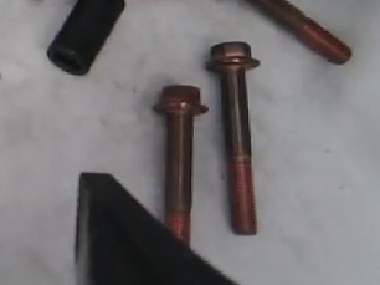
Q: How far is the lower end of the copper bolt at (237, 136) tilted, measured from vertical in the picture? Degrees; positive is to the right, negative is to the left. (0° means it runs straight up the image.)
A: 4
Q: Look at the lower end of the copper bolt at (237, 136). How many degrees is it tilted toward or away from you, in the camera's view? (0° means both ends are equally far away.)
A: Toward by 1°
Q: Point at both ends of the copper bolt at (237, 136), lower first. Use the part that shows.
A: (245, 234) and (231, 42)
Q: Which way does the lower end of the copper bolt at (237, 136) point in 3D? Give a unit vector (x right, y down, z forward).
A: (0.03, 1.00, -0.01)
